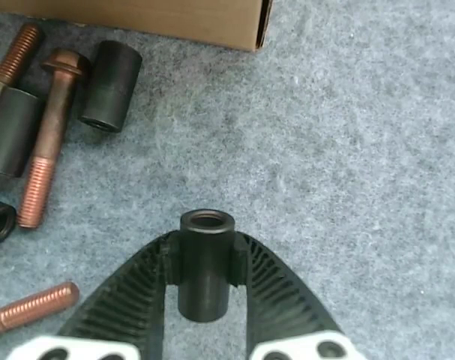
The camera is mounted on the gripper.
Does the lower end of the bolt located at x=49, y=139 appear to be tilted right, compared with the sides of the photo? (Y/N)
N

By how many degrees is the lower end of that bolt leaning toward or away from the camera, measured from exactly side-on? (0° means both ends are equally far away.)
toward by 3 degrees

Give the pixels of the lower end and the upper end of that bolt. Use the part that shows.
x=26, y=227 and x=73, y=52

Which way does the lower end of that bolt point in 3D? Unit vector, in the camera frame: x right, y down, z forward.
(-0.22, 0.97, -0.05)

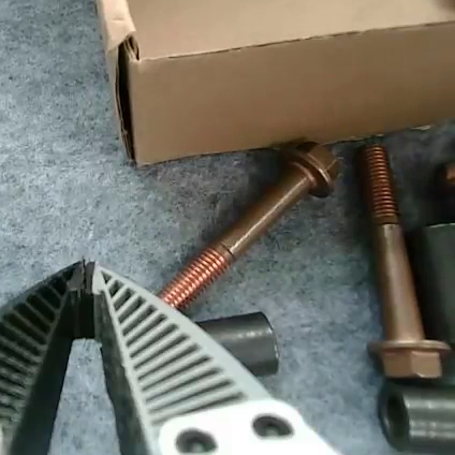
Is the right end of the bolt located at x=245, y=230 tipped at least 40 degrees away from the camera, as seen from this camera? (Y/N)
N

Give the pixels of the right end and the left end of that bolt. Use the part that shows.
x=331, y=150 and x=166, y=304

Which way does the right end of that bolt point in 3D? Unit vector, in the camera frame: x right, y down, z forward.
(0.70, -0.67, 0.26)

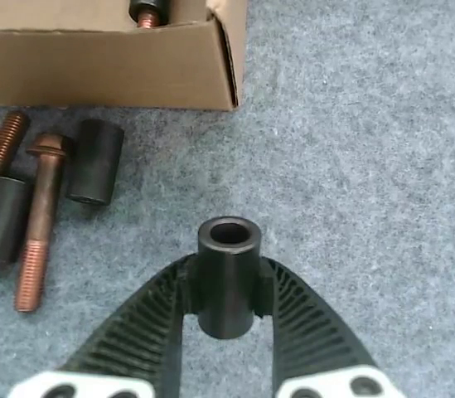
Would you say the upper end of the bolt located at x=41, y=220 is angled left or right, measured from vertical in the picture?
right

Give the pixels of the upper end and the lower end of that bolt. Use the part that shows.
x=56, y=133 and x=27, y=311

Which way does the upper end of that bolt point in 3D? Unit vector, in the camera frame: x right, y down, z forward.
(0.10, -0.99, 0.13)

